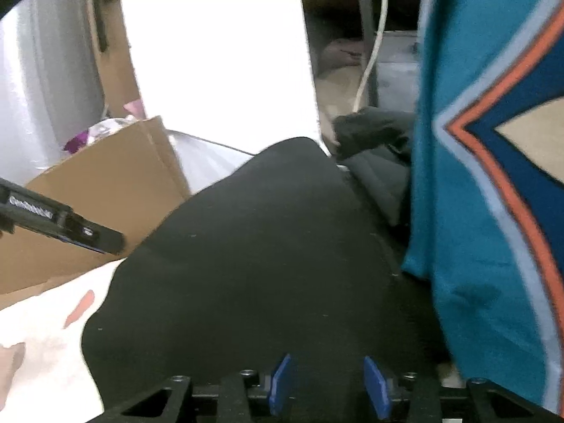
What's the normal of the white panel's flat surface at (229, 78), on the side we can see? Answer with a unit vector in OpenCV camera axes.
x=0.01, y=0.39, z=-0.92
